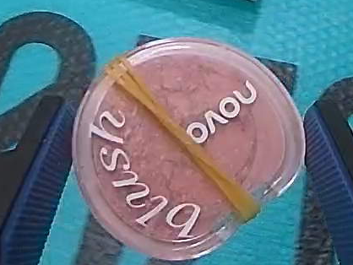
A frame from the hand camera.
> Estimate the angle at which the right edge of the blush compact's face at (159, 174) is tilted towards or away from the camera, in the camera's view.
away from the camera by 7°
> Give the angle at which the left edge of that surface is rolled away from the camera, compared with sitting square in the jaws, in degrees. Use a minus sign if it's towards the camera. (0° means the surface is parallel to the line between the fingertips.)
-9
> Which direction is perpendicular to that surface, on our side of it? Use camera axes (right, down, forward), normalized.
[0.16, -0.18, -0.97]
